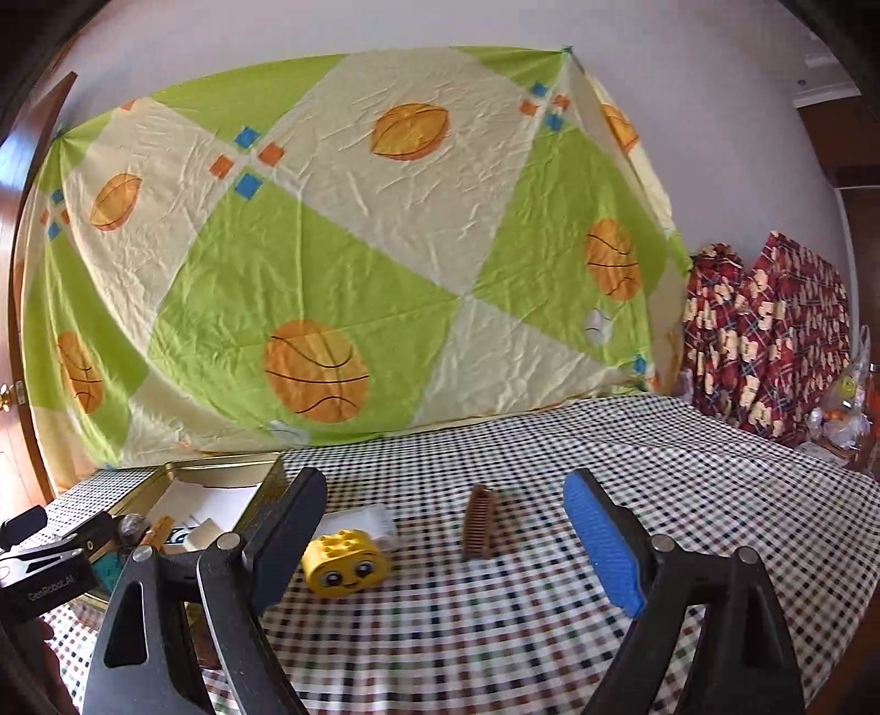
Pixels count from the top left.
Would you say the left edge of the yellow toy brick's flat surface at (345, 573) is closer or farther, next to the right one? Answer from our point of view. Closer.
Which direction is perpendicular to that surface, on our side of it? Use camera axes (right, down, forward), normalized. x=0.48, y=0.04, z=-0.88
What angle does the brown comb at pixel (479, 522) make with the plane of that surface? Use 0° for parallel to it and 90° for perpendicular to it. 51°.
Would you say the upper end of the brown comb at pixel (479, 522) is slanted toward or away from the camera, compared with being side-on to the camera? Away from the camera.
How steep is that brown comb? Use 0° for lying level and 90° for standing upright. 2°.
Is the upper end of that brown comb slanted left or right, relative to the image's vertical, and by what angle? 7° right.
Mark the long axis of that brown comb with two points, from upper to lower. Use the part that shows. (484, 484) and (474, 561)
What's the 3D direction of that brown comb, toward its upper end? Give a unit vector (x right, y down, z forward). x=0.17, y=-0.18, z=0.97
